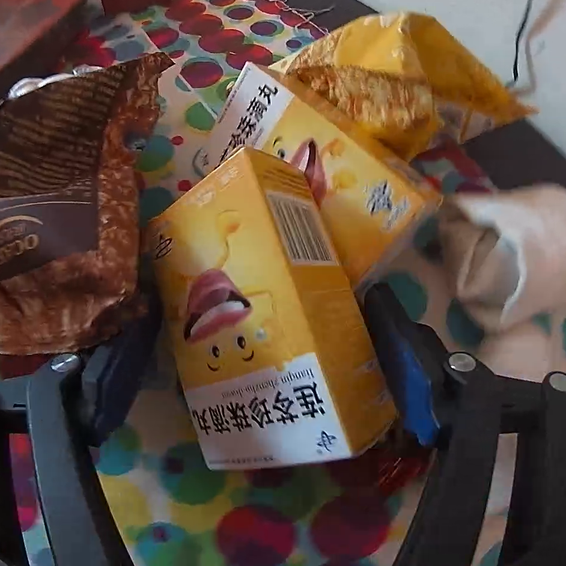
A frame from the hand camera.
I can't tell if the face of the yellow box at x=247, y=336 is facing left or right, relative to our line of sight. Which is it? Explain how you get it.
Normal (right, down, forward): x=-0.53, y=0.06, z=-0.85
Result: left
